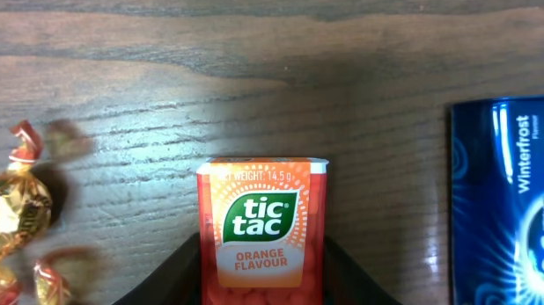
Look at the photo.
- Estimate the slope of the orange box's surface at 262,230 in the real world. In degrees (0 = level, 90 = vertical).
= 1 deg
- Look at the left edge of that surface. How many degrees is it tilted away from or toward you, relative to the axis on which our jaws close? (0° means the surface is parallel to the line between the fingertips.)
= 7 deg toward me
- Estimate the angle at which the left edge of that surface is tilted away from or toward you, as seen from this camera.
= 5 deg toward me
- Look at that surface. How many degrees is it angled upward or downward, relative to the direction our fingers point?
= 25 deg upward
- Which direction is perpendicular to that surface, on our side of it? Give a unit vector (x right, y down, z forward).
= (0.12, 0.06, -0.99)
